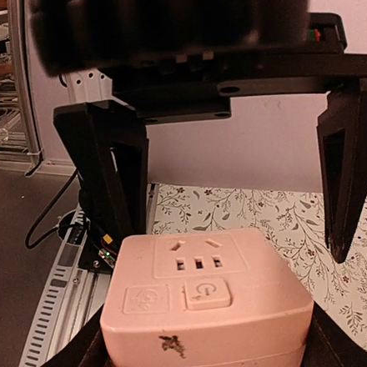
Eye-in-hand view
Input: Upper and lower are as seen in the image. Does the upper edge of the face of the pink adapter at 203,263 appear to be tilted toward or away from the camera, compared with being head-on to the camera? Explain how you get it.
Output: Normal (right, down, forward): (-0.04, -0.96, -0.26)
Result: away
